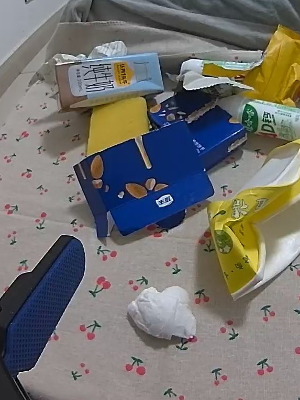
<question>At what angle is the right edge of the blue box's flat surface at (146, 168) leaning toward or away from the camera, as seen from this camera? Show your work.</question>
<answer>Normal (right, down, forward): x=0.14, y=0.04, z=-0.99
Result: away by 7 deg</answer>
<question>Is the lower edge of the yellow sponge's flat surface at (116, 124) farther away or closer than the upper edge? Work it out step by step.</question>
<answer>Normal (right, down, forward): x=-0.18, y=-0.58, z=-0.79
Result: closer</answer>
